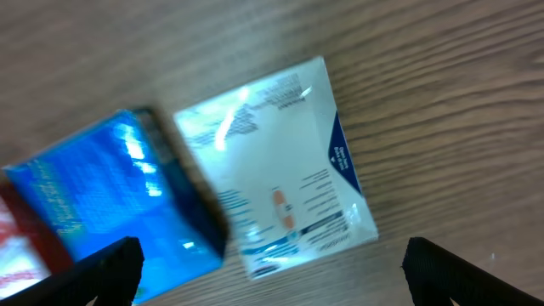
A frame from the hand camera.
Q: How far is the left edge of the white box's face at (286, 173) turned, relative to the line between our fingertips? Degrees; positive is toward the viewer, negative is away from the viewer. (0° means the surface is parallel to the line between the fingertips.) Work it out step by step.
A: Normal (right, down, forward): (0.06, 0.23, -0.97)
Line between the fingertips: (1.00, 0.01, 0.00)
Result: 4
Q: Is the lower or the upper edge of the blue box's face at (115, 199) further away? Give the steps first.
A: Normal (right, down, forward): (0.03, 0.23, -0.97)
Result: lower
